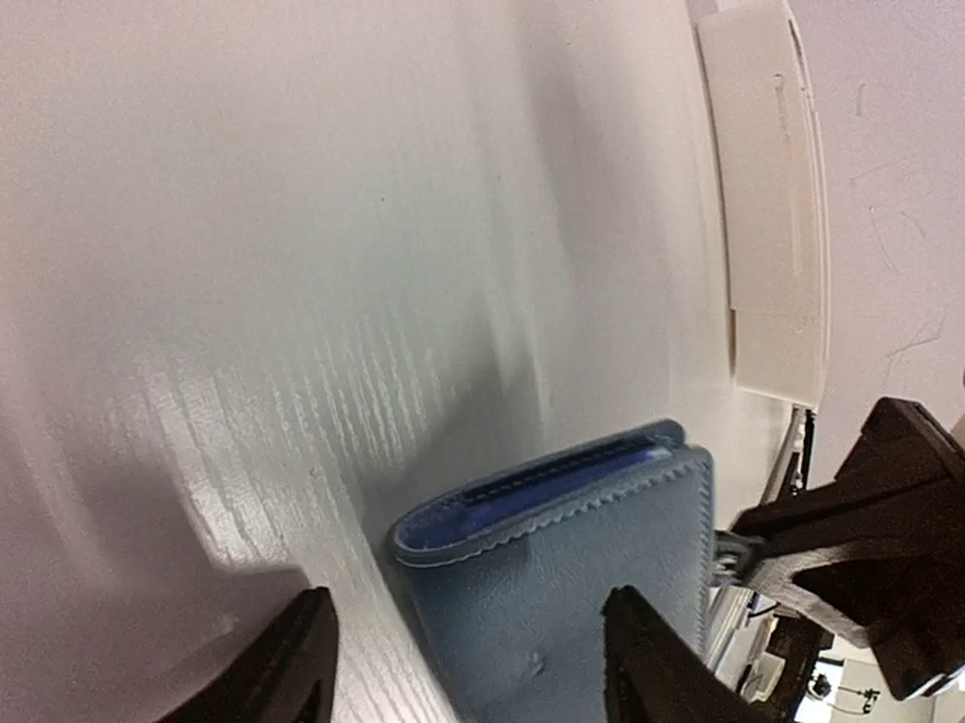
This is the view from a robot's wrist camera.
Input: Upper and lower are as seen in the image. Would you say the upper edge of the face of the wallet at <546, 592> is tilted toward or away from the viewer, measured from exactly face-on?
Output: toward
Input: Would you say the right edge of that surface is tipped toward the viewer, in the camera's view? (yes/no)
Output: no
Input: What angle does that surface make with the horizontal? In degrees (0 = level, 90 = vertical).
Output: 34°
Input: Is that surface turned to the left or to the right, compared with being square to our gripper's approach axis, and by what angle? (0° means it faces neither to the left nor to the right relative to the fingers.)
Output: 14° right
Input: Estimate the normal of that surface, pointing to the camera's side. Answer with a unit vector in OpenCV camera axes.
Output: x=0.26, y=0.22, z=-0.94
